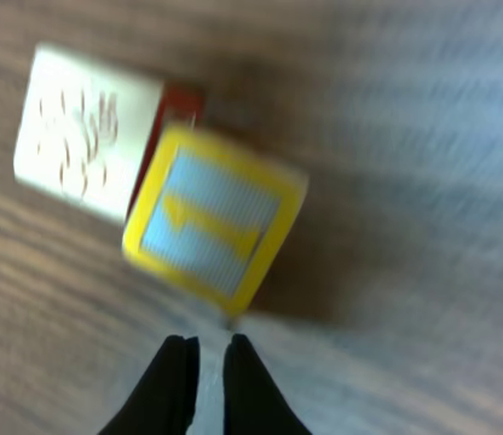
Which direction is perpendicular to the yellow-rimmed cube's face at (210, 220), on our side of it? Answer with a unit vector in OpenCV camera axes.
[-0.14, 0.16, -0.98]
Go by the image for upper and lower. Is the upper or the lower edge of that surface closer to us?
the upper edge
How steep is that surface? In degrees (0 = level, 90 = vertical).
1°
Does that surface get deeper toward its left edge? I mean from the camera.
yes
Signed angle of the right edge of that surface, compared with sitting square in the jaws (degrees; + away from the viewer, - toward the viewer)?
-16
